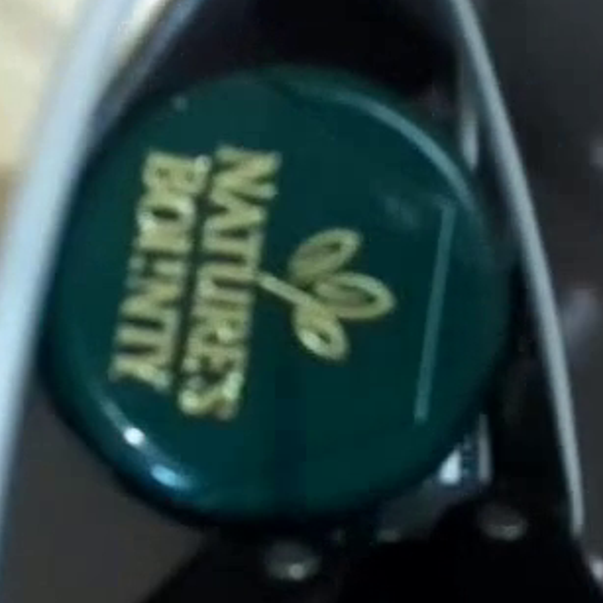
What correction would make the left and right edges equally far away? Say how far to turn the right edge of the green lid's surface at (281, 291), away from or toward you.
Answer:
Turn it 3 degrees toward me.
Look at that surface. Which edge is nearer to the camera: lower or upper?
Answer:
The lower edge.
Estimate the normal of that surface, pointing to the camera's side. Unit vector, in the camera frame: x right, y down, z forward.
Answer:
[0.07, -0.27, -0.96]
